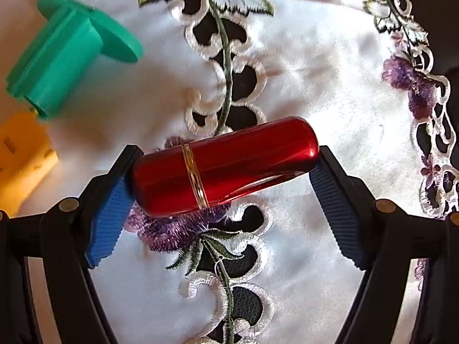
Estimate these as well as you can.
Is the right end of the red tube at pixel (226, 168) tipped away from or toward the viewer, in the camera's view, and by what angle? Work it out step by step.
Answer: Ends: right (315, 134); left (134, 195)
Axis, left to right (right, down, forward): [0.94, -0.33, 0.07]
Result: away by 4°
